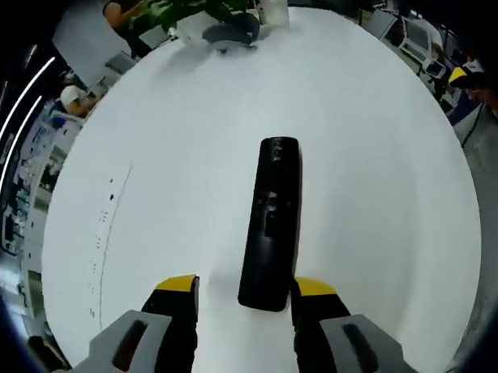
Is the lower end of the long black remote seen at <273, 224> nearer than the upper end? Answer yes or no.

yes

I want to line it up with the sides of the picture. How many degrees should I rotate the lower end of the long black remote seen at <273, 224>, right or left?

turn it right by 6°

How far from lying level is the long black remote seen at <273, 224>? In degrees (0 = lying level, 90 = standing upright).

1°

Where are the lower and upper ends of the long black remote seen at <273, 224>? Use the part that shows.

<262, 310> and <279, 136>

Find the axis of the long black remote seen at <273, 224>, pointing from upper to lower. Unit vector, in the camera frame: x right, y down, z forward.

[-0.13, 0.92, -0.36]

